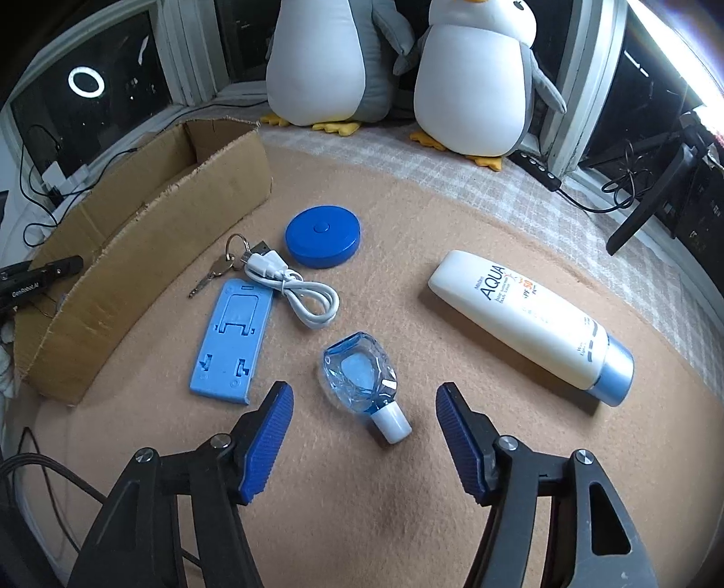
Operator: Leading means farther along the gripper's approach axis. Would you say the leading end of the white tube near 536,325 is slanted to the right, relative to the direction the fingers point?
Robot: No
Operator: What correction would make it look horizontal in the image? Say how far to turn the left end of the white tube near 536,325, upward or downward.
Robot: Turn it 34° downward
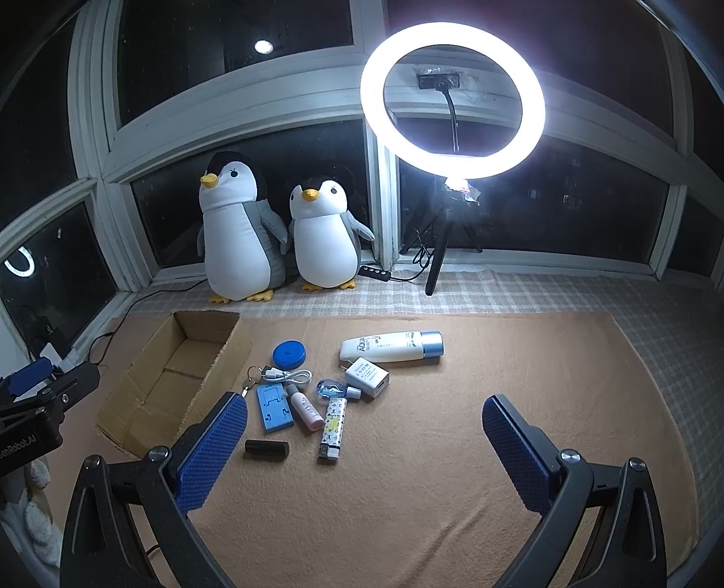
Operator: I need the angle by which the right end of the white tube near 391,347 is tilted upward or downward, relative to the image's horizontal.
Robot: 4° upward
